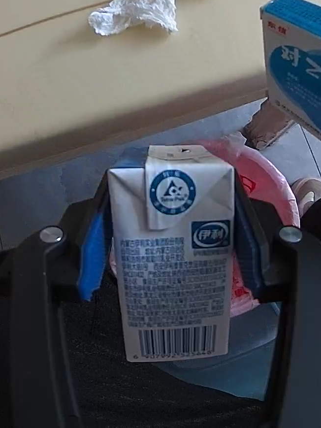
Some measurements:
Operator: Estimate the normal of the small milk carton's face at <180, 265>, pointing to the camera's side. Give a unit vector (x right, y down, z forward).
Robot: [0.03, 0.31, -0.95]
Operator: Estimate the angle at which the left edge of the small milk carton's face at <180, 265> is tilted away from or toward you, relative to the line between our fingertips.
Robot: Toward by 4°.
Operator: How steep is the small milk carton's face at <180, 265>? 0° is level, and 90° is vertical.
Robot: 22°.
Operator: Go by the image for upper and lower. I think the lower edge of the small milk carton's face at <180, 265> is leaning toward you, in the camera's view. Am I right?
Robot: No.
